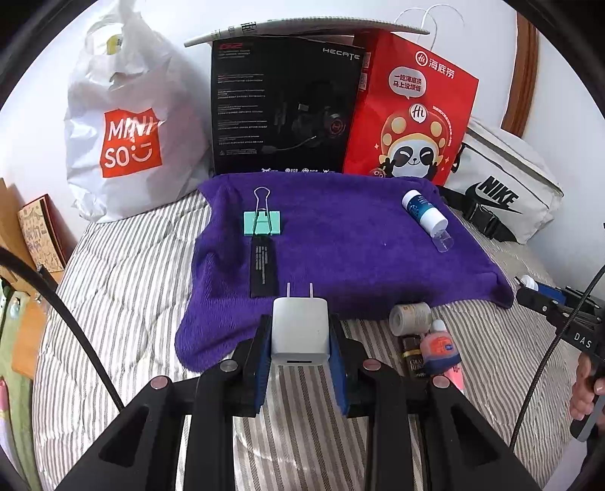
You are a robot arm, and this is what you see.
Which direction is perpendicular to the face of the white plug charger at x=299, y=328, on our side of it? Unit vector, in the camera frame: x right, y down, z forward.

x=0.05, y=-0.58, z=-0.81

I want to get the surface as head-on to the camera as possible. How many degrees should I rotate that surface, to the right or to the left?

turn it 2 degrees to the left

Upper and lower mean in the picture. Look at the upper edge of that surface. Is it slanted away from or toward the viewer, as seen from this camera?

away from the viewer

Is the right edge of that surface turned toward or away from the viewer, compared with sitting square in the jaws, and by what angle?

1 degree away from the viewer

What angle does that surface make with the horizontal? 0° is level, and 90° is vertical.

10 degrees

